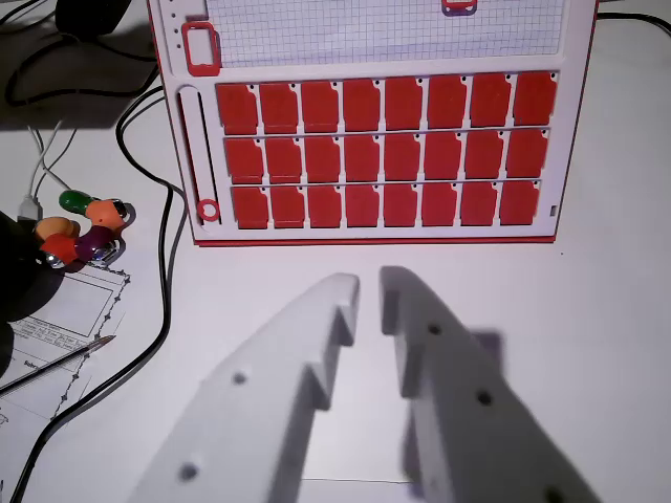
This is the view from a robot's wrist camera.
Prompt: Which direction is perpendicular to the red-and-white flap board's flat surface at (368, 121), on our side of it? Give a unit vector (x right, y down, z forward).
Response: x=-0.05, y=0.40, z=-0.91

